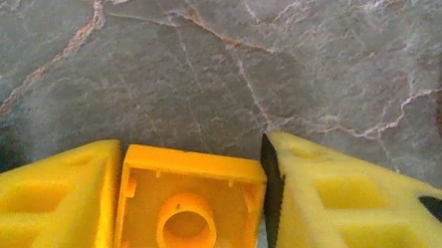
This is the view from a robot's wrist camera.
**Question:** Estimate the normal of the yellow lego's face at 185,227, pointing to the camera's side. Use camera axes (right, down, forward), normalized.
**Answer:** [0.09, 0.37, -0.92]

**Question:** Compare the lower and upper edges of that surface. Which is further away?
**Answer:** Lower.

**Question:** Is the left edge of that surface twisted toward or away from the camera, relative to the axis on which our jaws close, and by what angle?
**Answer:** 2 degrees toward.

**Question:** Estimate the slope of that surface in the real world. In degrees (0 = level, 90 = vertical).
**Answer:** 2 degrees.

